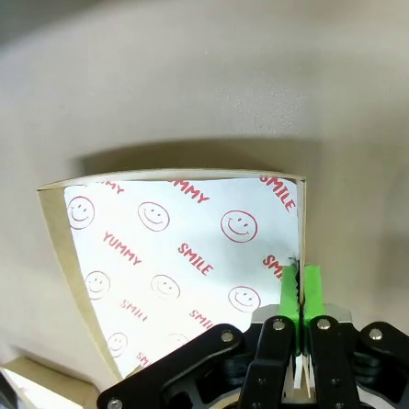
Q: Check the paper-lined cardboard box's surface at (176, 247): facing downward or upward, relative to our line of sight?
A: down
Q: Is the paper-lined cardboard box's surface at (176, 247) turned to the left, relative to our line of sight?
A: yes
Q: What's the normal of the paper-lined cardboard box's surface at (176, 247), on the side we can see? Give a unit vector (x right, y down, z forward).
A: (-0.23, 0.38, -0.90)
